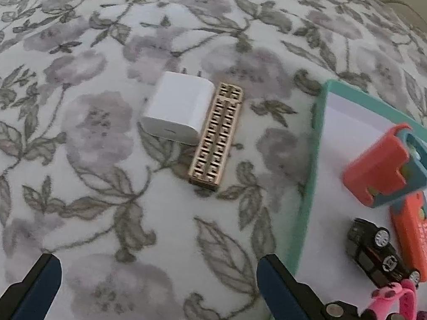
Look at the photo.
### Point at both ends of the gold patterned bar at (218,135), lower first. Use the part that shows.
(202,187) and (232,83)

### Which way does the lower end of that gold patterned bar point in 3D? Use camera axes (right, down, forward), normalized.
(-0.27, 0.89, -0.37)

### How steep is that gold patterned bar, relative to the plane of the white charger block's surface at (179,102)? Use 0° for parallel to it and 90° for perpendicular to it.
1 degree

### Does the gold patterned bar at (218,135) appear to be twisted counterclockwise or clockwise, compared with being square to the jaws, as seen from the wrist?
CW

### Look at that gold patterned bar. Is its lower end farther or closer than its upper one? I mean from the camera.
closer

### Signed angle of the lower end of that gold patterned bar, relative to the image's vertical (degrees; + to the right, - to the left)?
-16

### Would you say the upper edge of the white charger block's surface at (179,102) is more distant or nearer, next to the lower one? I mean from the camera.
more distant

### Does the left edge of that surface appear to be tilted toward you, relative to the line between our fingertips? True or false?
false

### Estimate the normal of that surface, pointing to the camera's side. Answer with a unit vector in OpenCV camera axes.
(0.06, -0.35, -0.94)

